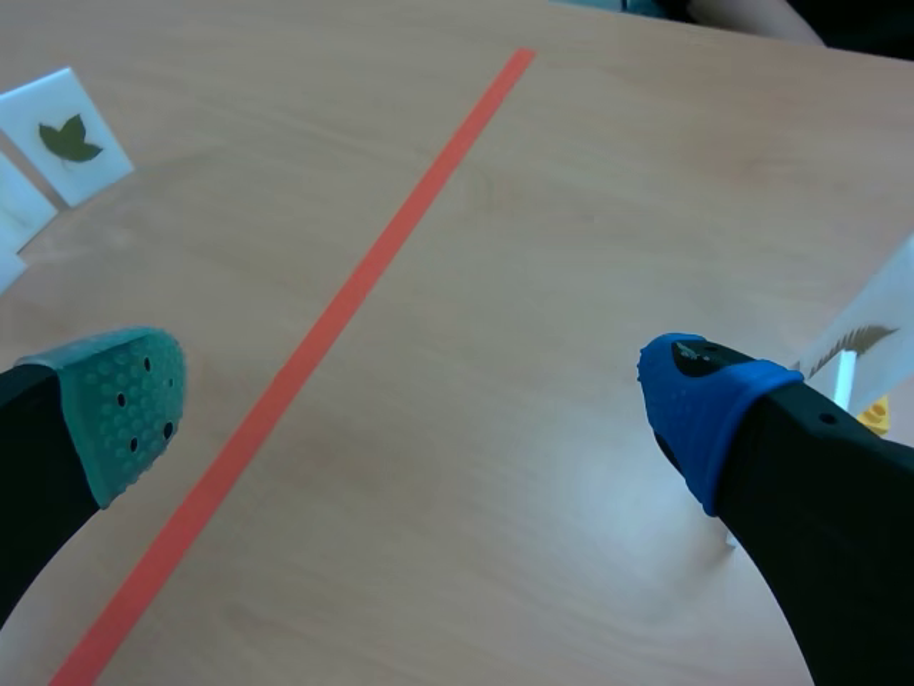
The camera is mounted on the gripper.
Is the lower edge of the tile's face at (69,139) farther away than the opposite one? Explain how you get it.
Normal (right, down, forward): x=0.77, y=0.54, z=-0.35
Result: Yes
